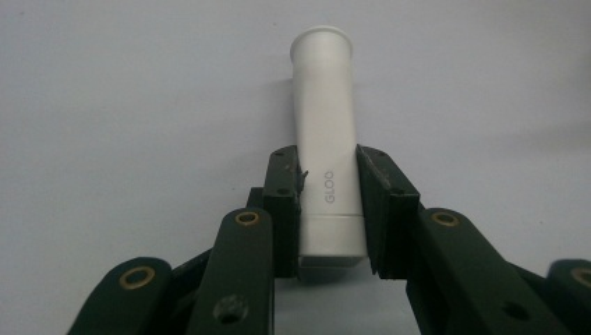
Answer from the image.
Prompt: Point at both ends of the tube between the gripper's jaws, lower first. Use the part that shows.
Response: [330, 258] and [323, 26]

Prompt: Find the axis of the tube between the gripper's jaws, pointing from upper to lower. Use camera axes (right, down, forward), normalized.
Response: [-0.01, 0.93, -0.38]

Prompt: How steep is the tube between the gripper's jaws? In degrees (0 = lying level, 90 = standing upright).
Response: 8 degrees.

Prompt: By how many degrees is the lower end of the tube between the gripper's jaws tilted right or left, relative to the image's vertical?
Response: Right by 2 degrees.

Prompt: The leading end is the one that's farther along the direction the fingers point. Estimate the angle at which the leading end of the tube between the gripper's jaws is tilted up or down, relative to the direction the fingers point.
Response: Up by 50 degrees.

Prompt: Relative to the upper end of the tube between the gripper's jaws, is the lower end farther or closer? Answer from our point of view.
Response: Closer.

